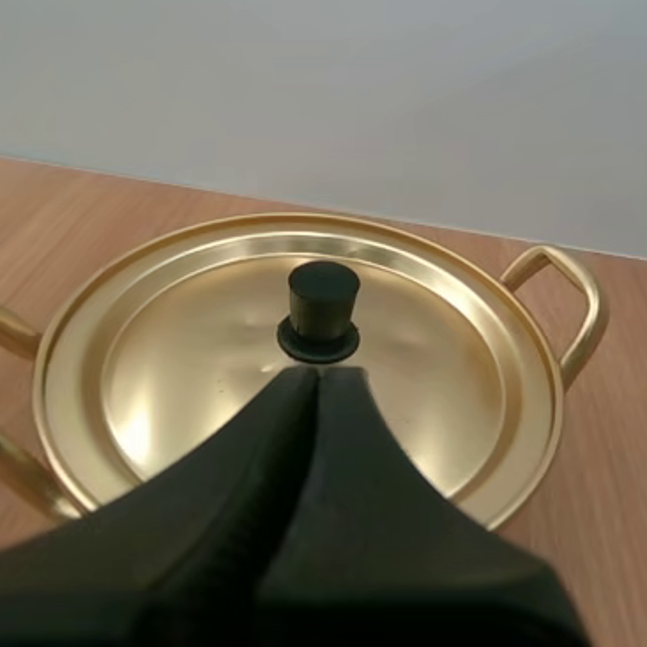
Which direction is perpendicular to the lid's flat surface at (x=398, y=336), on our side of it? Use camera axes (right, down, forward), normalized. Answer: (0.10, -0.77, -0.63)
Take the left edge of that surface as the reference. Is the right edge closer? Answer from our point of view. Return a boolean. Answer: False
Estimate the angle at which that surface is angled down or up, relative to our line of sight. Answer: Up by 50°.
